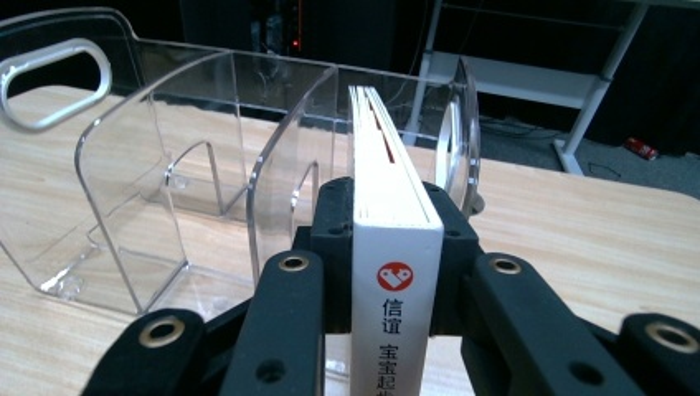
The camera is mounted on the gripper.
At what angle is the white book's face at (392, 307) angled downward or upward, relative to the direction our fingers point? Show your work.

Normal (right, down, forward): x=0.03, y=0.37, z=-0.93
Fingers: x=-0.01, y=-0.31, z=0.95
Result: down by 4 deg

